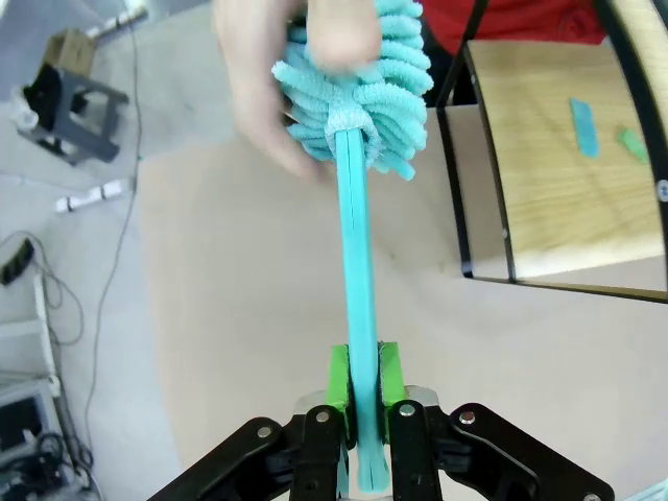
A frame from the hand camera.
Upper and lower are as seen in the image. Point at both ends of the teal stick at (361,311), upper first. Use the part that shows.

(347,130) and (372,492)

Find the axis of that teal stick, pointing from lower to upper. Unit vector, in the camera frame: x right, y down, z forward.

[-0.07, -0.99, 0.10]

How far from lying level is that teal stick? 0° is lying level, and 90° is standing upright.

3 deg

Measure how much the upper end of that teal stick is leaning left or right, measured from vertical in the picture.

left by 4 deg

